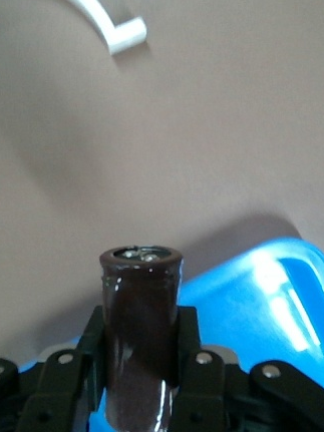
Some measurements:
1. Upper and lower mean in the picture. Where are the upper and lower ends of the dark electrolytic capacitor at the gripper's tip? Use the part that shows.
(147, 246) and (136, 431)
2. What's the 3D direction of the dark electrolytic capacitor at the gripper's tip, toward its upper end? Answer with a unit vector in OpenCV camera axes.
[0.06, -0.99, -0.08]
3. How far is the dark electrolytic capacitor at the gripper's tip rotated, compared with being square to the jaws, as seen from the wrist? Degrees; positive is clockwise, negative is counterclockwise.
5
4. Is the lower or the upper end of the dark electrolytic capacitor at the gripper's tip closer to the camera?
Upper
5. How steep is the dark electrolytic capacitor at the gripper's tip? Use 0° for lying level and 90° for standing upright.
9°
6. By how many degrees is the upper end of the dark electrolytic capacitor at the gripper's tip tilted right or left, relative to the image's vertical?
Right by 3°
